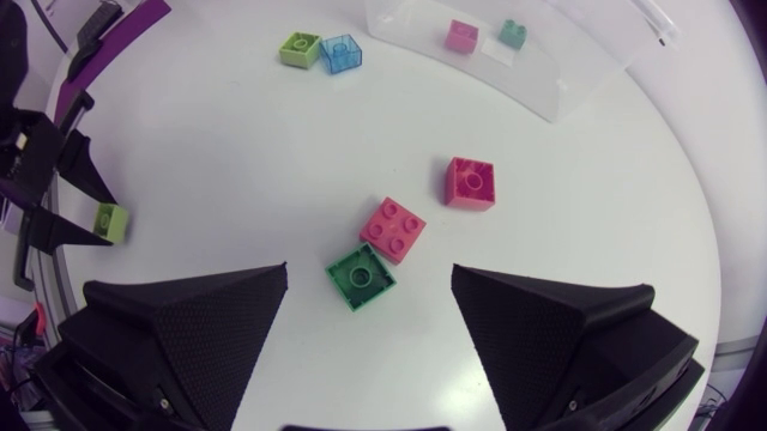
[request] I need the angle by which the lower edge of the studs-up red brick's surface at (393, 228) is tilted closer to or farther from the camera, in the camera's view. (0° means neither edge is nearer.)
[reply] 13° closer to the camera
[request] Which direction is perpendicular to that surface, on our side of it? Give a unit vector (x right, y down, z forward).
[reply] x=0.09, y=-0.26, z=-0.96
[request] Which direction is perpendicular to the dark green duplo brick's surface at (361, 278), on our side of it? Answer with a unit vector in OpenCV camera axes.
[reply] x=0.04, y=-0.30, z=-0.95
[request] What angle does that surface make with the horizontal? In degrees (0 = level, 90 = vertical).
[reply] 2°
